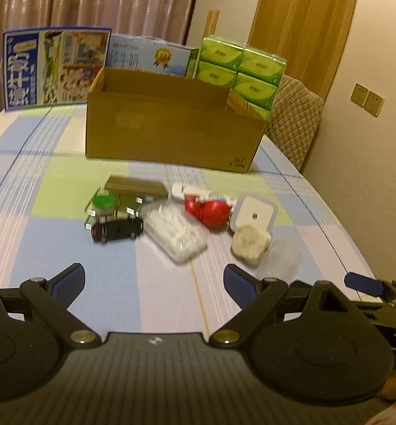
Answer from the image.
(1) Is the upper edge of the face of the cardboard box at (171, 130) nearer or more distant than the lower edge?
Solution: nearer
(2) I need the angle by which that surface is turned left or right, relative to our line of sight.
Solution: right by 9°
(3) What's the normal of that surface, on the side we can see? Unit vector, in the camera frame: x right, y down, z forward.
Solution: x=0.21, y=0.73, z=-0.66
